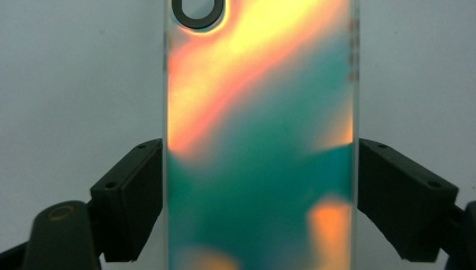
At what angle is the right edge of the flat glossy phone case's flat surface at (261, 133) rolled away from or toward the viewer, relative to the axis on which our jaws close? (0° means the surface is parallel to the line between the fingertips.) 0 degrees
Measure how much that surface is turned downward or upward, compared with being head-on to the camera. 0 degrees
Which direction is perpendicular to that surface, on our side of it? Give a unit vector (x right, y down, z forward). x=0.01, y=0.01, z=-1.00
